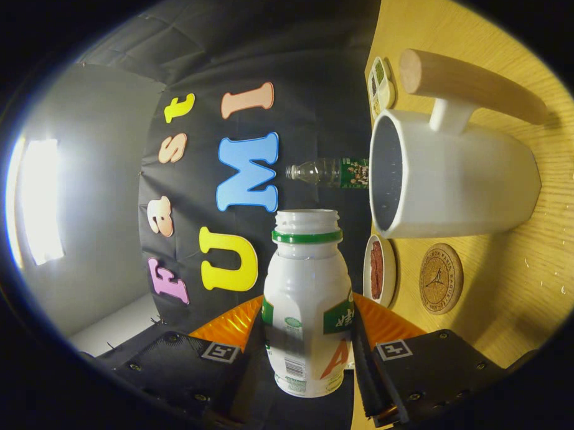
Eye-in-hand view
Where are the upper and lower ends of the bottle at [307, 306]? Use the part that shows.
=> [303, 209] and [313, 397]
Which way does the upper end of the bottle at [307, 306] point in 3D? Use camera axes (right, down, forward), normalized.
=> (-0.02, -0.99, 0.10)
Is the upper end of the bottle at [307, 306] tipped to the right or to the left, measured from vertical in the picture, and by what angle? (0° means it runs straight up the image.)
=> 3° left
